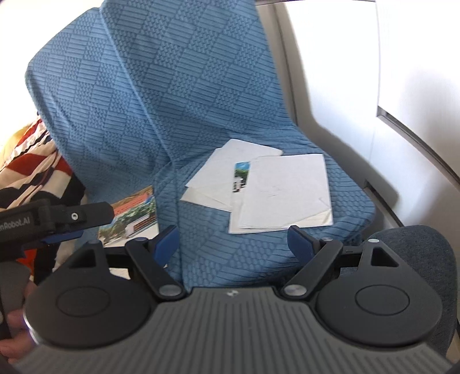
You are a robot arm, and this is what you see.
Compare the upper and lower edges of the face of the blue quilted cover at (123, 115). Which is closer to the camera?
Upper
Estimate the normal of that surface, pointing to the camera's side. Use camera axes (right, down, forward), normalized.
(0.07, 0.59, -0.80)
